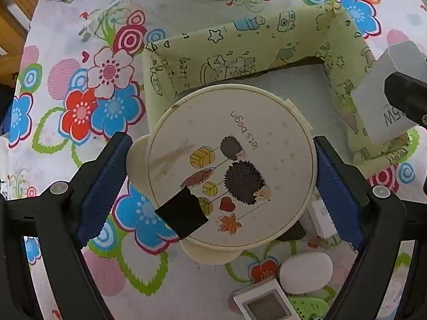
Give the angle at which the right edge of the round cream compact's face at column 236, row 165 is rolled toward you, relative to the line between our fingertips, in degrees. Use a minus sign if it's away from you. 4
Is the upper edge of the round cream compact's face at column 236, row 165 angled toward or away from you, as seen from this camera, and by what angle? 5 degrees toward
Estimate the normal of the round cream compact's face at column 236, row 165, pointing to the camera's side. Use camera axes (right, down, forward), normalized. [-0.07, 0.06, -1.00]
